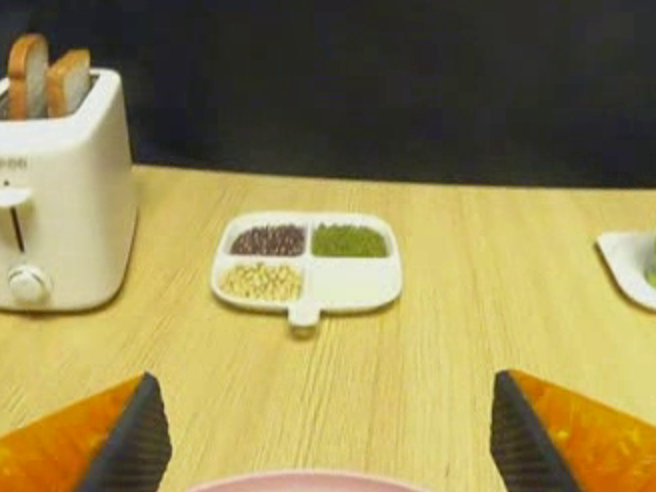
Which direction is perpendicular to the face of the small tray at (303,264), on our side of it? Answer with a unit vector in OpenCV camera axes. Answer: x=0.03, y=-0.84, z=-0.54
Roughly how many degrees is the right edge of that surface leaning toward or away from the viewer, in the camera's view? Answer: 1 deg away
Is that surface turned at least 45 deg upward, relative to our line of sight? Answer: yep
